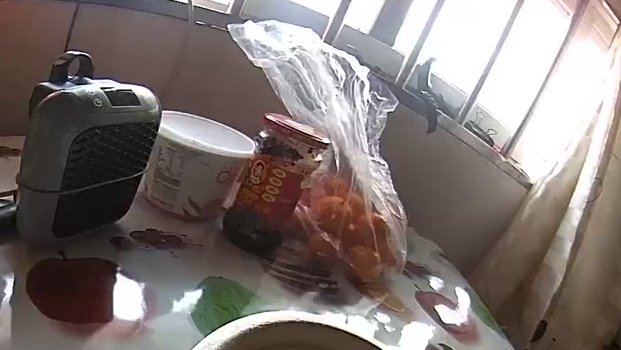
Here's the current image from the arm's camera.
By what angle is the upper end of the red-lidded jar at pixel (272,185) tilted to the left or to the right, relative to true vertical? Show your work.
Ends: upper (301,121); lower (243,250)
Axis, lower to upper (right, down, forward): x=0.43, y=-0.87, z=-0.25
Up: x=0.42, y=-0.87, z=-0.26
Result: right by 1 degree
